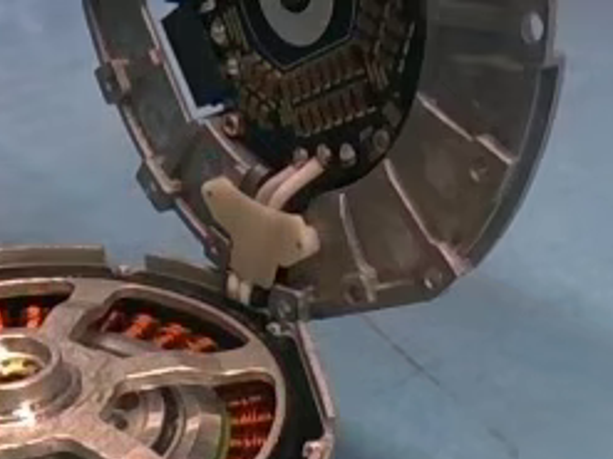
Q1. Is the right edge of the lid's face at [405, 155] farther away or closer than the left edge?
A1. closer

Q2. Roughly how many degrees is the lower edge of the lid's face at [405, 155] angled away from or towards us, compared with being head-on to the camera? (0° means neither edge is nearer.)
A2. 7 degrees away

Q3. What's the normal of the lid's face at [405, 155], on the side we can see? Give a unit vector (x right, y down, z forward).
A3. x=-0.78, y=0.14, z=-0.60

